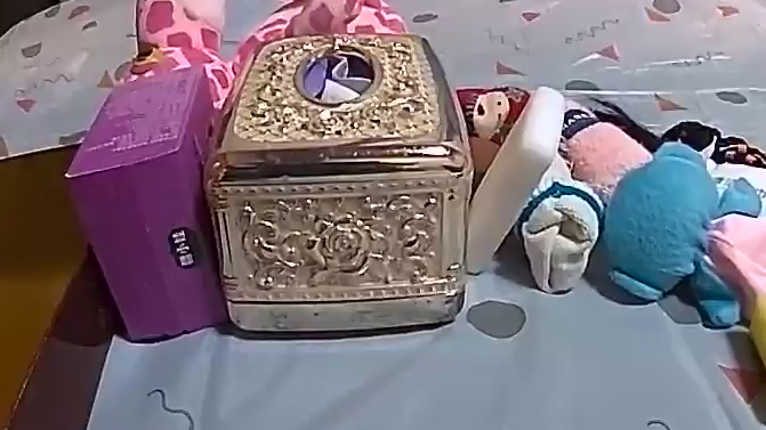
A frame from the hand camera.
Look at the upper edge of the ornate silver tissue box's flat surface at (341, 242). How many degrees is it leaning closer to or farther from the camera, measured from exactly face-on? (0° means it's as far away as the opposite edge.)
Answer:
Closer by 32 degrees
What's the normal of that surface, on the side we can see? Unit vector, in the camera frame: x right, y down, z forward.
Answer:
[0.04, 0.49, -0.87]
